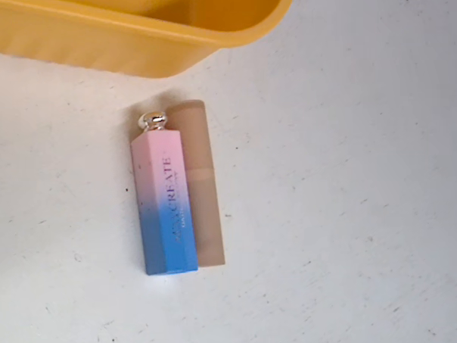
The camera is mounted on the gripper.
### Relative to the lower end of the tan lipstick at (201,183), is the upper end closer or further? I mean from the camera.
further

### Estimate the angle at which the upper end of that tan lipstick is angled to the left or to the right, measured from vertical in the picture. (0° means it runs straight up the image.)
9 degrees to the left

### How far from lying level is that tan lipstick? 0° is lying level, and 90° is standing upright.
2 degrees

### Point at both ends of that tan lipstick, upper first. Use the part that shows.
(188,99) and (214,266)

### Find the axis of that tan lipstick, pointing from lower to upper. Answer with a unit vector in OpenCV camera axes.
x=-0.17, y=-0.97, z=0.15

